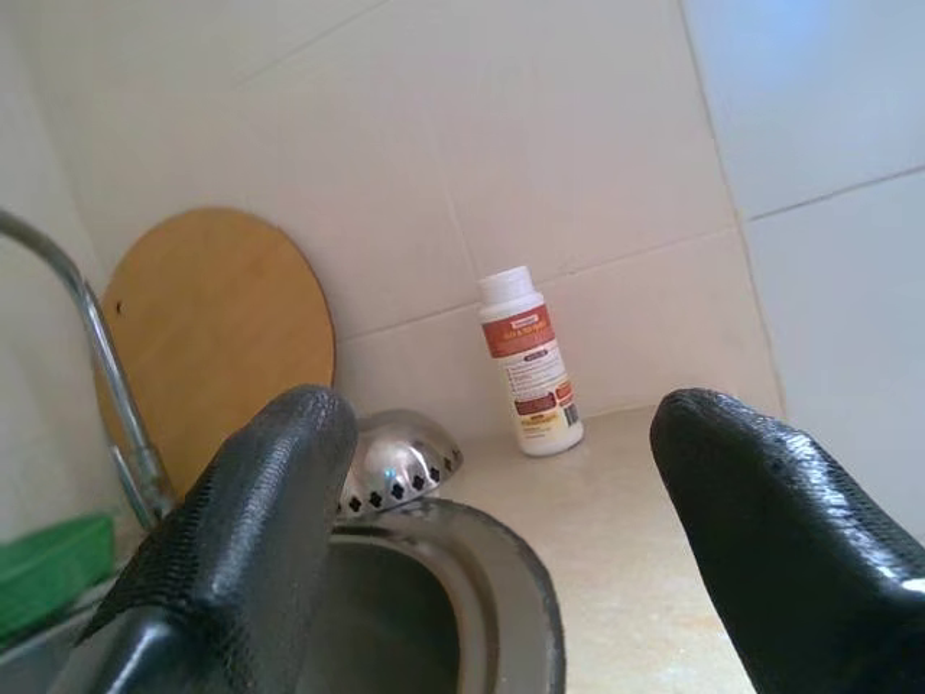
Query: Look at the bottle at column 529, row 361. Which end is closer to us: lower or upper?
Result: upper
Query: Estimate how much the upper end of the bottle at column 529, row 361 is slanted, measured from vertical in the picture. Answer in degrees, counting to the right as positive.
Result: -19
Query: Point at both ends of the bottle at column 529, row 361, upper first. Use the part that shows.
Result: column 497, row 273 and column 561, row 452
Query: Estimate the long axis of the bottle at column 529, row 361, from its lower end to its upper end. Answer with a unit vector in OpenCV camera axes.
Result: (-0.34, -0.94, -0.08)
